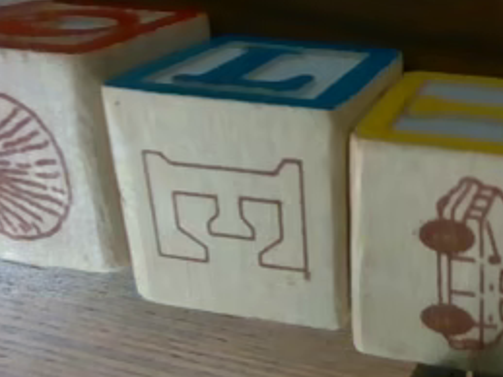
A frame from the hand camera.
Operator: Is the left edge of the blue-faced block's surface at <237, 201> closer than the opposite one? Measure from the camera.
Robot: No.
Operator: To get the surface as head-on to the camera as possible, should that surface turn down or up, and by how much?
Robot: Turn it up by 27°.
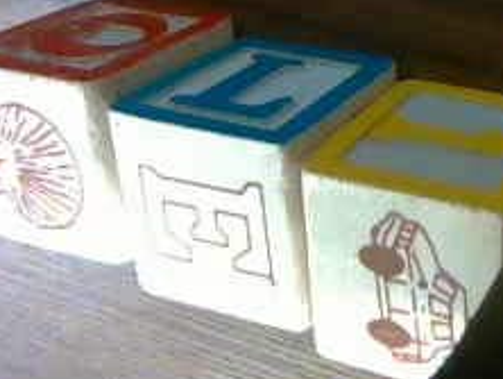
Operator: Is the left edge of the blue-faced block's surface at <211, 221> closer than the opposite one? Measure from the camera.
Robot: No.
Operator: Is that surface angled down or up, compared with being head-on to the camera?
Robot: Down.
